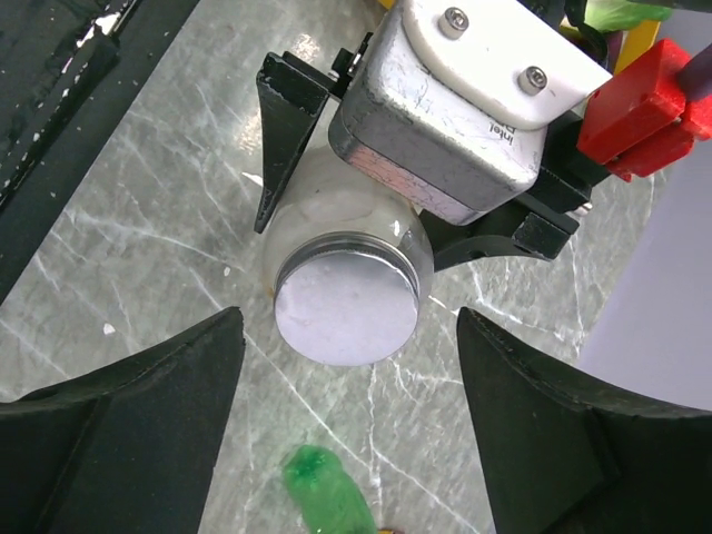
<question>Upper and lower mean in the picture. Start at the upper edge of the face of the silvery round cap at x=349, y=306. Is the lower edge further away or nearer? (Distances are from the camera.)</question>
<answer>Further away.</answer>
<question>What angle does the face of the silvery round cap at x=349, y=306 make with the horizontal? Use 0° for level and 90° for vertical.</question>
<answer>30°.</answer>
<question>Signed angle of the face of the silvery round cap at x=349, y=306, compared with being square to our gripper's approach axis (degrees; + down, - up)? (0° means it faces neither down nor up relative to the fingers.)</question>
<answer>-21</answer>
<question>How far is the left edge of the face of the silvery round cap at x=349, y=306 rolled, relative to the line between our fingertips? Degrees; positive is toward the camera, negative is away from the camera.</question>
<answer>4</answer>
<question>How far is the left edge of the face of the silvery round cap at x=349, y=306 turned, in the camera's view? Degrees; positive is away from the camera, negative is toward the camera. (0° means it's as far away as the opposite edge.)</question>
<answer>-2</answer>
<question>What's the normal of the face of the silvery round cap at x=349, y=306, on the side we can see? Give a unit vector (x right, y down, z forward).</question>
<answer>(0.04, 0.50, -0.87)</answer>
